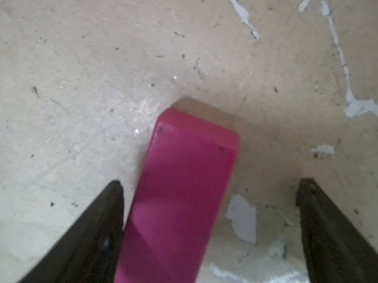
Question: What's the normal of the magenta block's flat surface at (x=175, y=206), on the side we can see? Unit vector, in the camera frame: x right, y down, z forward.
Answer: (-0.13, 0.36, -0.92)

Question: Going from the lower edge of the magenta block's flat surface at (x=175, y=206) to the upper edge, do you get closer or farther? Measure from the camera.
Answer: closer

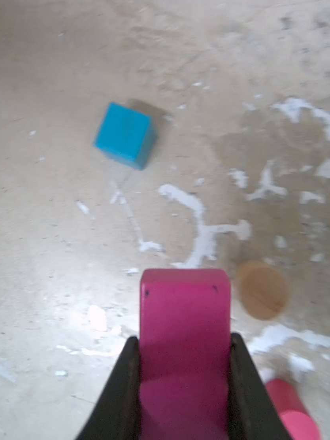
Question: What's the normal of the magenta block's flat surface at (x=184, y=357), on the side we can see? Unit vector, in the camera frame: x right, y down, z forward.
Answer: (-0.03, 0.00, -1.00)

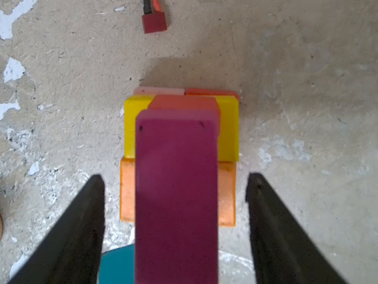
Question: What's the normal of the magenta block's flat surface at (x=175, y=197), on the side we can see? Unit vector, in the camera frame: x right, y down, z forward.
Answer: (-0.04, 0.30, -0.95)

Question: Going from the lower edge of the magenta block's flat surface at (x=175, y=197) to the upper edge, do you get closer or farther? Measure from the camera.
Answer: closer

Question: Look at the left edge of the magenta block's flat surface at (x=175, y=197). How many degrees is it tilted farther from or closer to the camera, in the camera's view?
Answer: 6 deg farther from the camera

